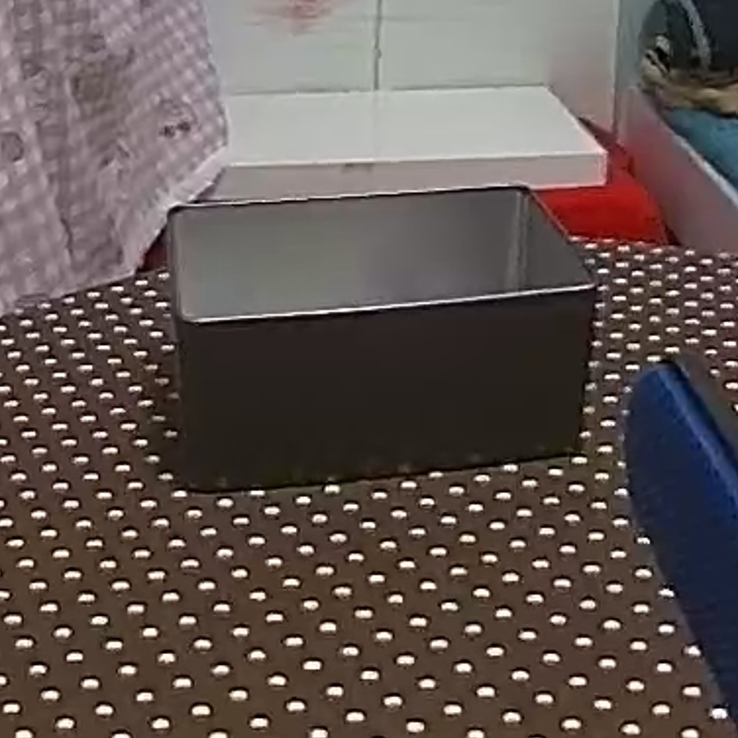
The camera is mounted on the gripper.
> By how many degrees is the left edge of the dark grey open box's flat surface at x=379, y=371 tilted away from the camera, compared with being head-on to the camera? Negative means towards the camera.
-13
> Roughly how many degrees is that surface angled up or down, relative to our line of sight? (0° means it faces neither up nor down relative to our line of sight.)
30° down.
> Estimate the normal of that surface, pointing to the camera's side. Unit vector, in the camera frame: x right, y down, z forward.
x=0.19, y=0.49, z=-0.85
